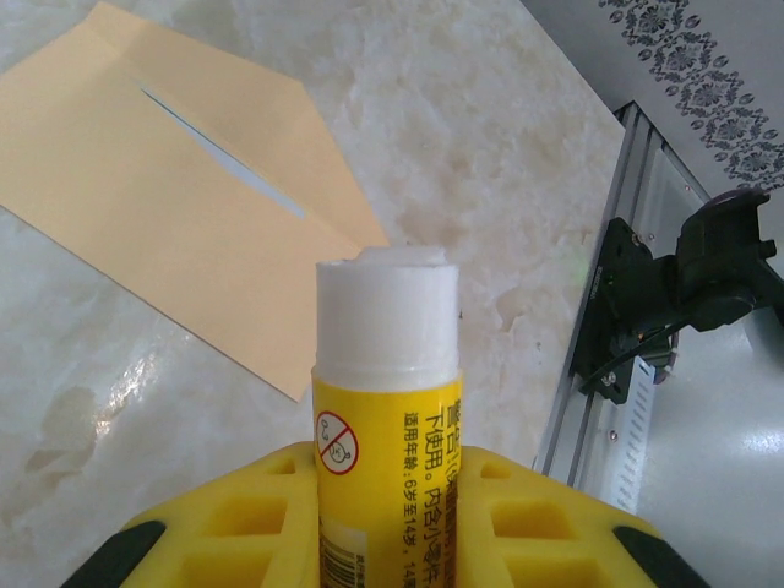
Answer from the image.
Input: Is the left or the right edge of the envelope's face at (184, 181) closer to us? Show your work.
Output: Normal (right, down, forward): (0.55, -0.26, -0.80)
Result: the left edge
